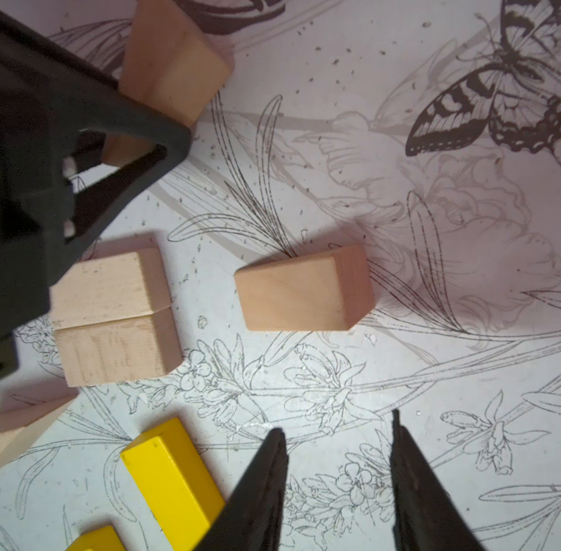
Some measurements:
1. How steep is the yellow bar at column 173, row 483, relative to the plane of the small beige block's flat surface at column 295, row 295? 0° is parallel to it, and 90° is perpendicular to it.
5 deg
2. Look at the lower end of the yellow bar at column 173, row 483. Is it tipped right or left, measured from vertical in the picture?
right
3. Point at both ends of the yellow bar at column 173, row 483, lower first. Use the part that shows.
column 204, row 538 and column 145, row 431
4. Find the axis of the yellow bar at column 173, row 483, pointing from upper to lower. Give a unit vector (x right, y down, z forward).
x=0.47, y=0.88, z=-0.01
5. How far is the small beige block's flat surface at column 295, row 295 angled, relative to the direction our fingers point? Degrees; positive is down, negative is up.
-11
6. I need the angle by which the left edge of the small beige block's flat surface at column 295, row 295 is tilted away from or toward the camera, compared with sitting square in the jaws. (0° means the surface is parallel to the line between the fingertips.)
30 deg away from the camera
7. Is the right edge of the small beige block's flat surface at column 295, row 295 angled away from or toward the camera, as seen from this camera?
toward the camera
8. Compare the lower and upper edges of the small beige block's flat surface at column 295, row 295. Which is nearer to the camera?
the upper edge
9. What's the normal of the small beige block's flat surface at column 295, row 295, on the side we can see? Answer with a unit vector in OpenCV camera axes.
x=-0.64, y=0.24, z=-0.73
